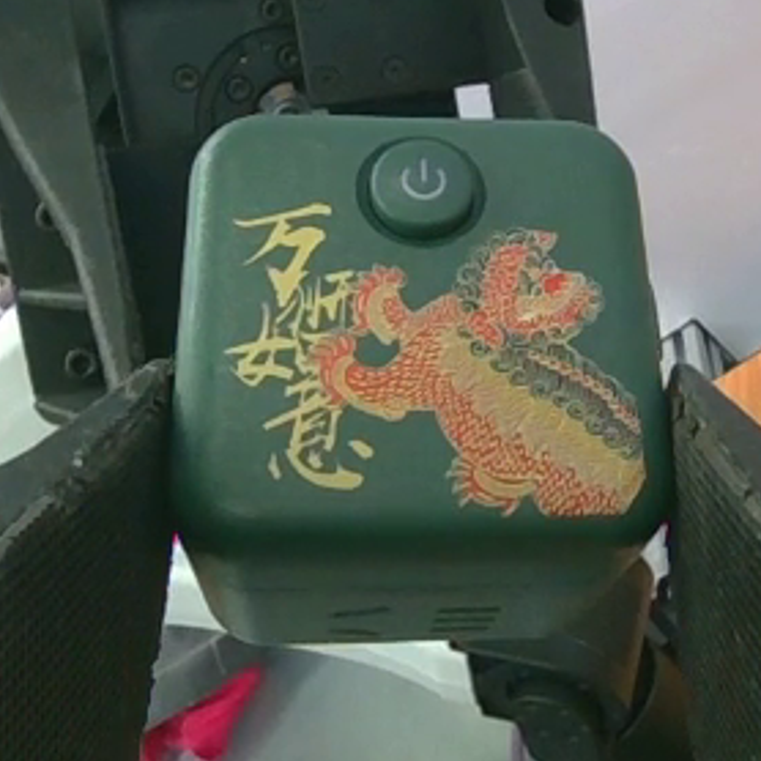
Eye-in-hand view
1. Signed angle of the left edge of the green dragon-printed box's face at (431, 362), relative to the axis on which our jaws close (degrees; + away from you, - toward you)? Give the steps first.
Normal (right, down, forward): (-0.01, -0.36, -0.93)
Line between the fingertips: (1.00, 0.01, -0.08)
Result: -4
